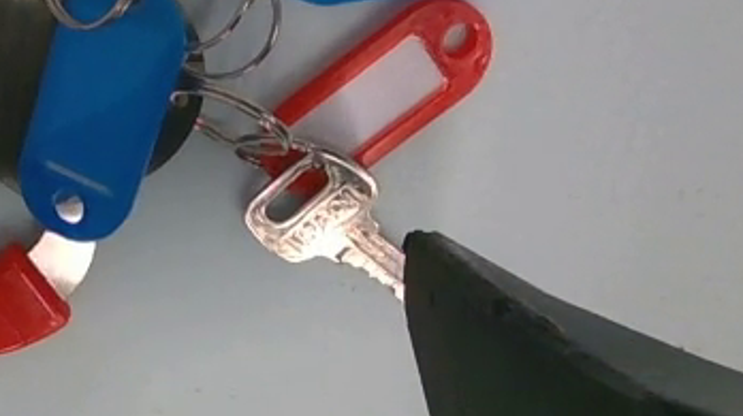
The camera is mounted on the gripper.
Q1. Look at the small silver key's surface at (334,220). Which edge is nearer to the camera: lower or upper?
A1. the upper edge

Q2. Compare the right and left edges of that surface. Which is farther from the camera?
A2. the right edge

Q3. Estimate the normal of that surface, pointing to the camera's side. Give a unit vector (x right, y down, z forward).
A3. x=0.39, y=0.46, z=-0.80

